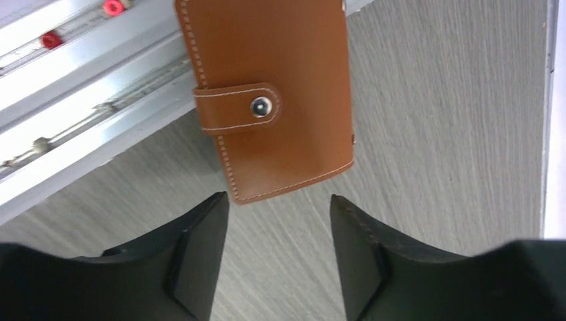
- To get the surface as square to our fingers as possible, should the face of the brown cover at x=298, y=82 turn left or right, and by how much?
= turn it 22 degrees left
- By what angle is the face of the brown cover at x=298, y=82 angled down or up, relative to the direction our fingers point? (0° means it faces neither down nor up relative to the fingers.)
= 27 degrees up
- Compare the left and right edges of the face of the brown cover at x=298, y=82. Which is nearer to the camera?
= left
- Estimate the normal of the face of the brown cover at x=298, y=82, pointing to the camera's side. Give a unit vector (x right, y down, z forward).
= (0.34, 0.36, -0.87)
